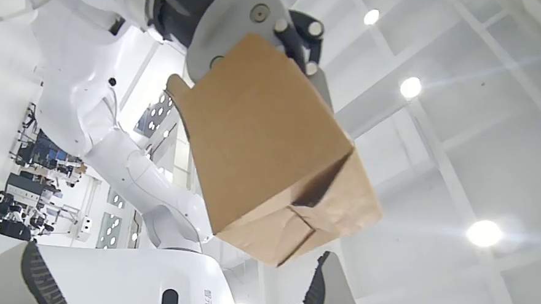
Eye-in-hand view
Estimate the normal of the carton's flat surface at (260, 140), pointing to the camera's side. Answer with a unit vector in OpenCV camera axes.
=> [-0.40, -0.48, -0.78]
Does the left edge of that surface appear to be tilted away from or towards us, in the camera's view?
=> Away.
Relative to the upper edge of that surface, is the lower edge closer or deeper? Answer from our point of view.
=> Closer.
